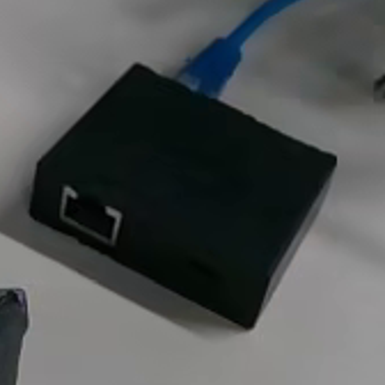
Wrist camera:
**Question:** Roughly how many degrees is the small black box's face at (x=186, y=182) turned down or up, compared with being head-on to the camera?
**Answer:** 43° up

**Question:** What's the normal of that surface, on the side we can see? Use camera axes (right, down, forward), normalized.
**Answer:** (0.18, -0.67, -0.72)

